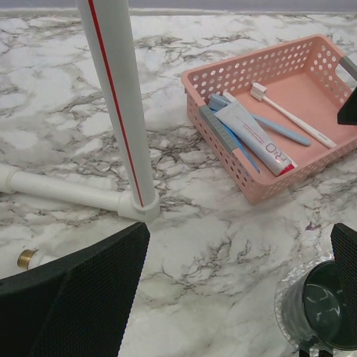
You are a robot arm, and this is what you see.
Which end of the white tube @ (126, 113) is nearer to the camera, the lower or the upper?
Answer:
Upper
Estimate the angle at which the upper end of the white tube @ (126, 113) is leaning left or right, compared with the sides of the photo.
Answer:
Left by 12°
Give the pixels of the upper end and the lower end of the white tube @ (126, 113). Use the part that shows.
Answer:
(101, 0) and (147, 207)
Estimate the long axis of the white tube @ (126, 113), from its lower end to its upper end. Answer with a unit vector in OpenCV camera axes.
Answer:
(0.00, -0.49, -0.87)
